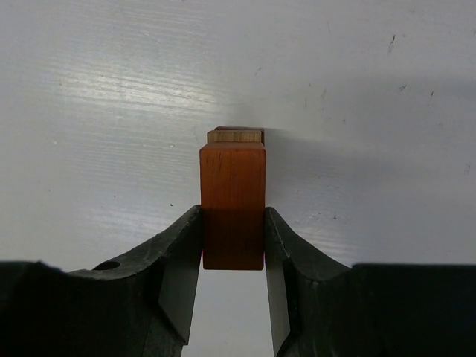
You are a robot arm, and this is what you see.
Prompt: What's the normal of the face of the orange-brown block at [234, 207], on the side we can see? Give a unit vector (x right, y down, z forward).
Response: [-0.07, 0.22, -0.97]

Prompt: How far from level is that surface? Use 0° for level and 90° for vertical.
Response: 1°

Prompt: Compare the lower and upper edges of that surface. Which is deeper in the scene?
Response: lower

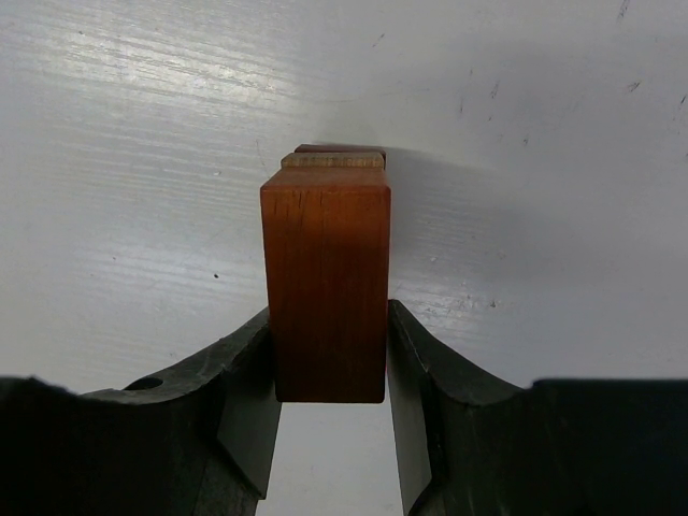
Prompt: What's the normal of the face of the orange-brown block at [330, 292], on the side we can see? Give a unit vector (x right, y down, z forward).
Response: [-0.04, 0.35, -0.94]

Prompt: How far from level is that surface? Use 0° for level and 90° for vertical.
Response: 1°

